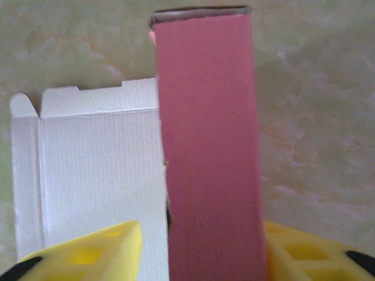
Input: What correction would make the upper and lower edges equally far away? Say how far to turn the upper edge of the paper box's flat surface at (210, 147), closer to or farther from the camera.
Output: 0°
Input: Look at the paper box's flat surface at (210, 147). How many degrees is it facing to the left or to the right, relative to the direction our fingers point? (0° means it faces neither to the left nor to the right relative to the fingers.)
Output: 1° right
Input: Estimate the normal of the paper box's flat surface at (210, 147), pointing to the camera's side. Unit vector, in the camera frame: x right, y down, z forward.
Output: [-0.01, -0.04, -1.00]
